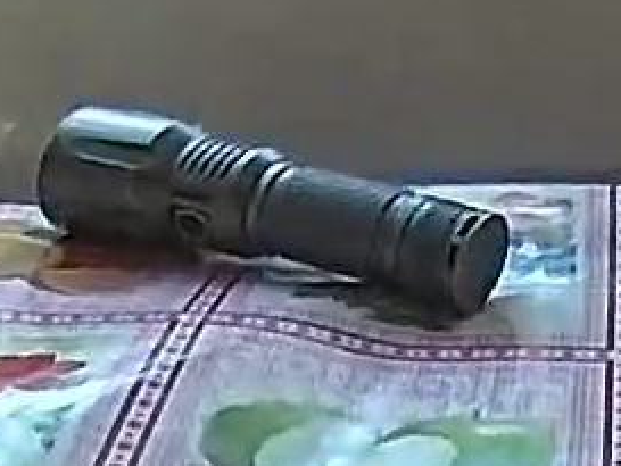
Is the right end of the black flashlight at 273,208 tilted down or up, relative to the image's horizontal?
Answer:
down
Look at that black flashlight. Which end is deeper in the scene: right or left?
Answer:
the left end
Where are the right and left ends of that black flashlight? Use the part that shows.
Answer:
503,270 and 40,162
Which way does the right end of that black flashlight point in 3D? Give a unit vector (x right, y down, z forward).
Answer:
[0.86, 0.25, -0.45]
